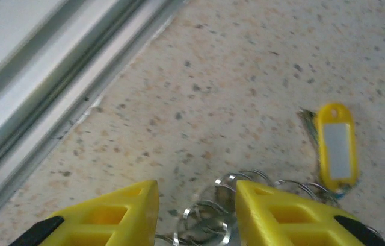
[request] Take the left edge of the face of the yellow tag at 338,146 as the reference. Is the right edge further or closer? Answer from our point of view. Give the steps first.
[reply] Normal (right, down, forward): x=0.16, y=0.06, z=-0.99
Result: further
